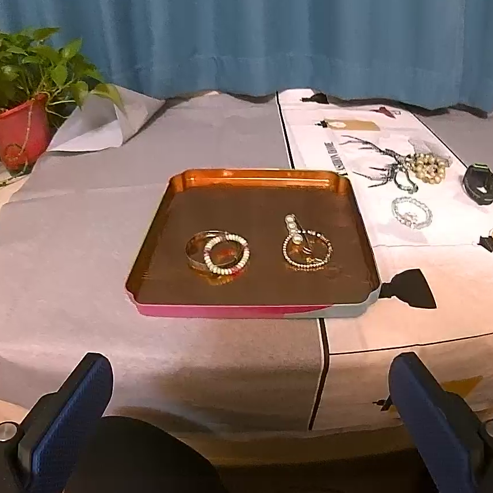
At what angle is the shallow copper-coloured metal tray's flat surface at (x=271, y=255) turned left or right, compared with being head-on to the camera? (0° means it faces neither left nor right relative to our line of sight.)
1 deg left
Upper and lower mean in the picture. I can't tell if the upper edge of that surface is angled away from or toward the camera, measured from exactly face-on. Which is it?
away from the camera
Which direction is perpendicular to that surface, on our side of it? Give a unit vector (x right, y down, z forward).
(-0.06, -0.76, -0.65)
